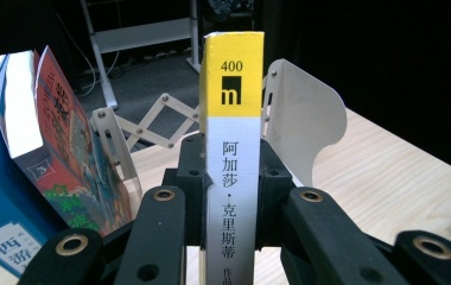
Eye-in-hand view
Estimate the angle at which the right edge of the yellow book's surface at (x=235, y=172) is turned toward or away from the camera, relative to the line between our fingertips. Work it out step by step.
Normal (right, down, forward): (0.10, 0.17, -0.98)
Line between the fingertips: (1.00, 0.01, 0.10)
Result: 0 degrees
